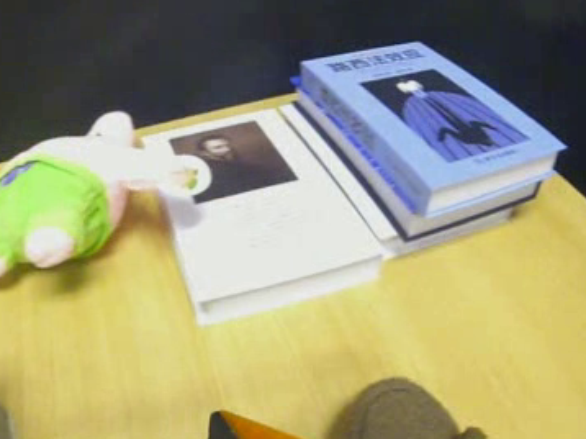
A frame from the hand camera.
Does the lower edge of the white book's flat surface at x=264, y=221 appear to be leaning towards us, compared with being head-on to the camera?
yep

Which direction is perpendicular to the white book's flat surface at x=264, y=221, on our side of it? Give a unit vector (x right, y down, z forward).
x=0.00, y=-0.72, z=-0.69

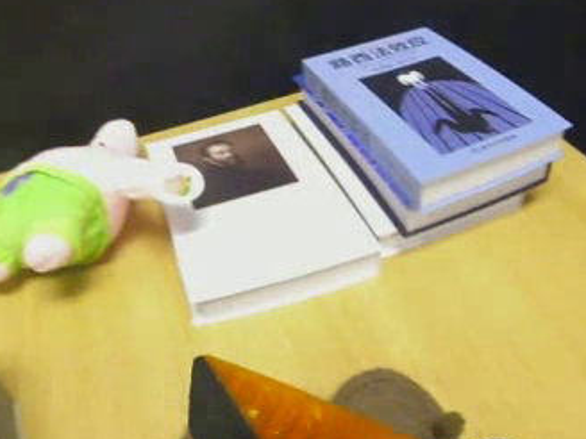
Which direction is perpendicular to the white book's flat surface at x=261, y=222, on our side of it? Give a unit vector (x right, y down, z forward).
x=-0.08, y=-0.73, z=-0.68

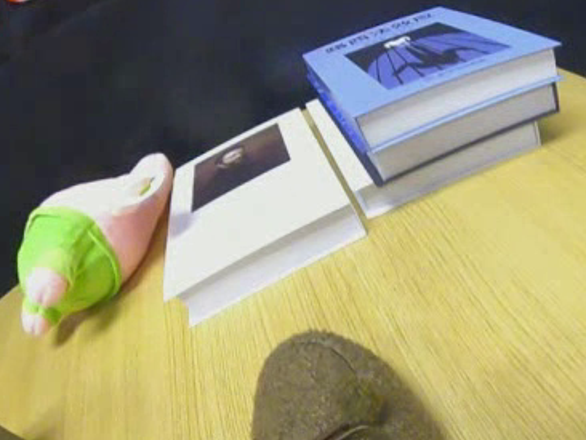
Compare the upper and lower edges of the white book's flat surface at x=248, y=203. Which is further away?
the upper edge

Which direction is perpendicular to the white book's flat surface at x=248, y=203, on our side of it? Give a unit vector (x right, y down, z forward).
x=-0.46, y=-0.73, z=-0.51

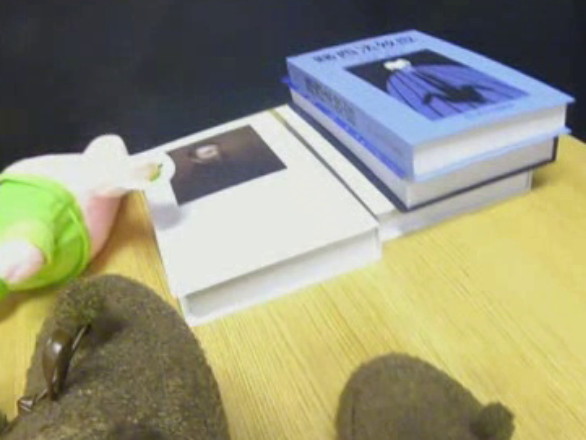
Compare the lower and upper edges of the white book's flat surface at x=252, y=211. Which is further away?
the upper edge

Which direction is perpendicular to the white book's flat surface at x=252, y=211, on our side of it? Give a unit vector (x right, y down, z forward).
x=-0.19, y=-0.77, z=-0.60

